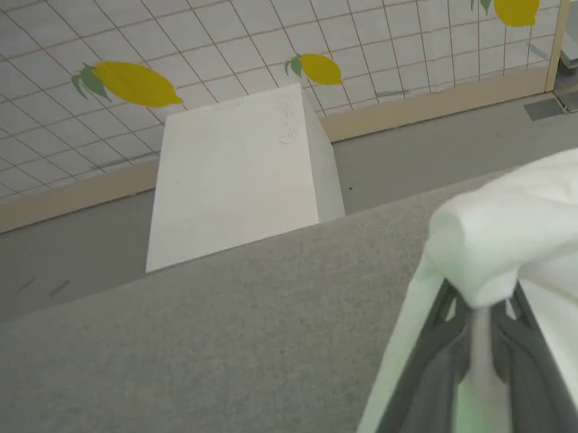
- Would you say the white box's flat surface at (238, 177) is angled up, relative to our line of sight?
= yep
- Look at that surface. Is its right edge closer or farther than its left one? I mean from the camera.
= closer
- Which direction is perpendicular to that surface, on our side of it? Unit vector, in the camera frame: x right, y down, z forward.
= x=-0.42, y=-0.53, z=-0.74
